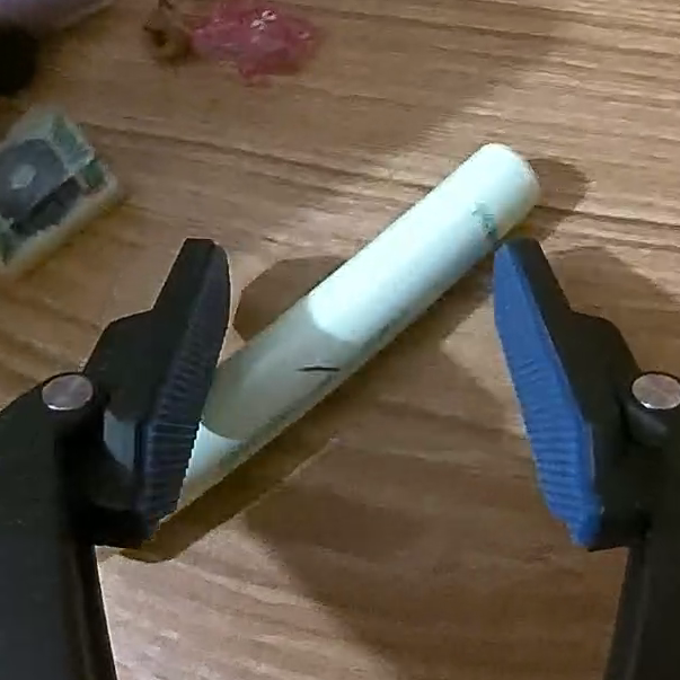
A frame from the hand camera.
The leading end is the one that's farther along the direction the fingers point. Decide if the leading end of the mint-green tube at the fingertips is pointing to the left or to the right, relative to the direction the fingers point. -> To the right.
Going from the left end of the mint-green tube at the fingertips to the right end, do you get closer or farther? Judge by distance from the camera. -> Farther.
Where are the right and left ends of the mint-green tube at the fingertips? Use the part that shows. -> (521, 155) and (155, 489)
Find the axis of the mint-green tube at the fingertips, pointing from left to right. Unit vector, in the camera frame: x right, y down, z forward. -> (0.72, -0.68, 0.12)
